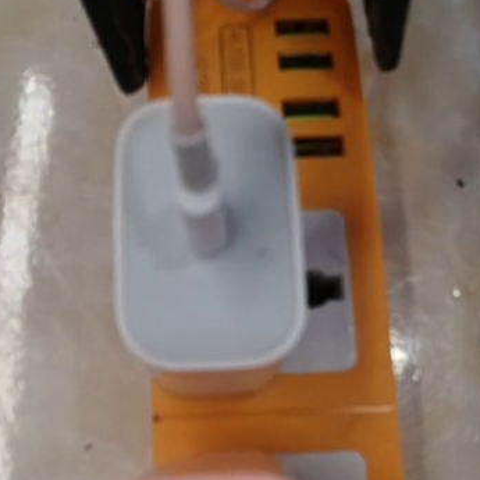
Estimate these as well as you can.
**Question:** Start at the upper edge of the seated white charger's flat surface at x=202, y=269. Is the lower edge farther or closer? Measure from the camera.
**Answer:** Closer.

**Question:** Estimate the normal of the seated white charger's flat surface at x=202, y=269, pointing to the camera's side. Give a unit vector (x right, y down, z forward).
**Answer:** x=0.02, y=-0.31, z=-0.95

